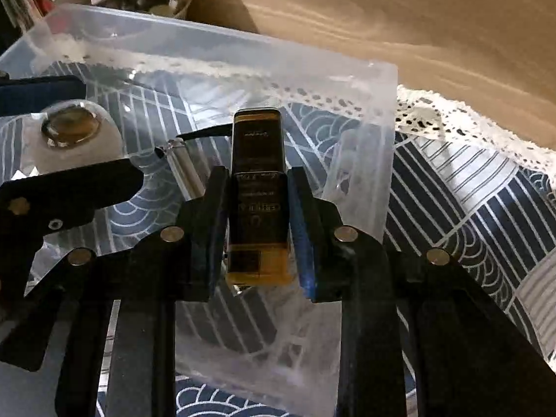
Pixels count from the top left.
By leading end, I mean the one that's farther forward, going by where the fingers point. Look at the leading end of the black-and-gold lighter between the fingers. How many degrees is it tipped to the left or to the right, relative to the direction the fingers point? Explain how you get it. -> Ends: upper <257, 108>; lower <256, 285>
Axis, lower to upper (right, down, forward): (-0.03, -0.93, 0.36)
Fingers: (-0.07, -0.57, 0.82)
Result: 0 degrees.
